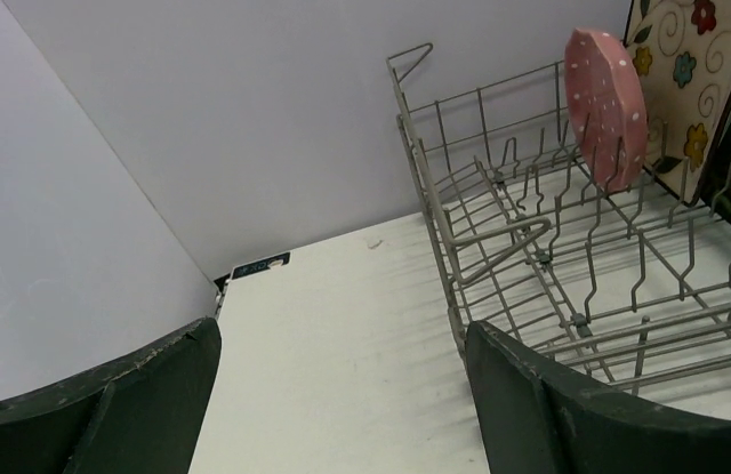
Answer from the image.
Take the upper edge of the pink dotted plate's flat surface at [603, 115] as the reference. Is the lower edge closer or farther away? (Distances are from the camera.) farther away
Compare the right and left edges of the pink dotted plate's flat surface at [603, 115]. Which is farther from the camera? left
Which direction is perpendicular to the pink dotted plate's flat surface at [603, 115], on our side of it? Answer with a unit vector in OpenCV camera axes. x=-0.94, y=0.30, z=0.18
